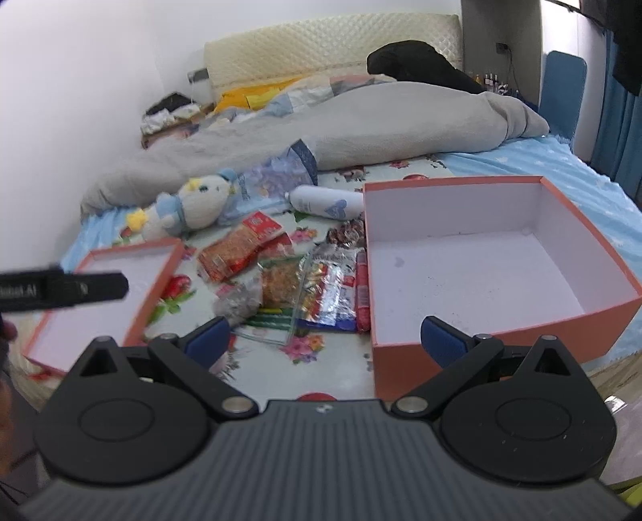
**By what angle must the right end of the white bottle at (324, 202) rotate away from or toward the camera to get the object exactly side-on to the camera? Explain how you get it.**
Ends: right (363, 210); left (286, 195)
Axis, left to right (right, down, forward): (0.85, 0.26, -0.46)
Result: Turn it 30° away from the camera

